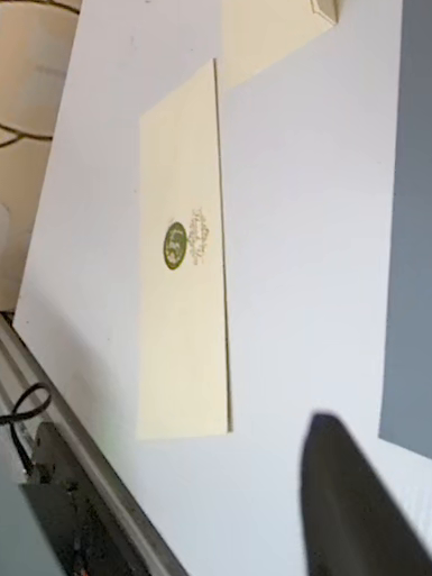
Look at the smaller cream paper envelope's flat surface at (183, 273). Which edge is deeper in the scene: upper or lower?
the upper edge
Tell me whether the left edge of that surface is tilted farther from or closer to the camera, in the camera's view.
farther from the camera
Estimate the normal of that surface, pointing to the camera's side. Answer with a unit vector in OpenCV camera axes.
x=-0.84, y=-0.09, z=-0.54
